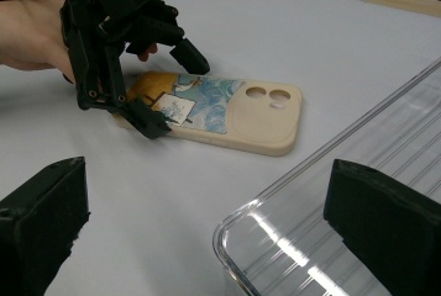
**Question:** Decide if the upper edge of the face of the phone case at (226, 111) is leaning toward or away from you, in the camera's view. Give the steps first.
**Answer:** Normal (right, down, forward): x=-0.01, y=-0.60, z=-0.80
Result: away

